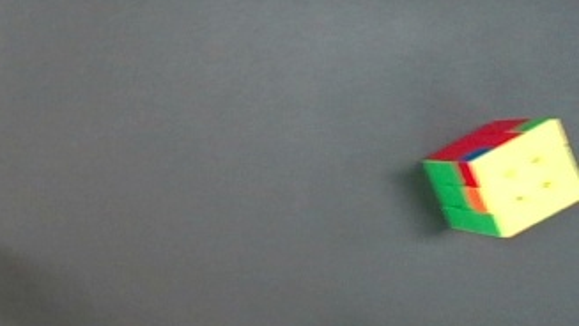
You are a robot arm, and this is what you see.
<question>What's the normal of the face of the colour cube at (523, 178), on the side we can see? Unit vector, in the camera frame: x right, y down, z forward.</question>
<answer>x=0.33, y=0.03, z=-0.94</answer>
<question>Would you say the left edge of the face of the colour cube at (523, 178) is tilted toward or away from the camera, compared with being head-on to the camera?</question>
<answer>Toward the camera</answer>
